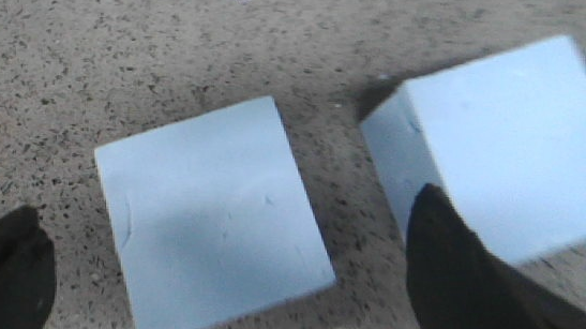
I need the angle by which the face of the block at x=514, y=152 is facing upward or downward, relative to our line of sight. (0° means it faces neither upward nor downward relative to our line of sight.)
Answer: up by 14°
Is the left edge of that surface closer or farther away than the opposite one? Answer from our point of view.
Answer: closer
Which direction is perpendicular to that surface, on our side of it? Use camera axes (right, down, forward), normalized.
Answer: x=0.13, y=-0.19, z=-0.97
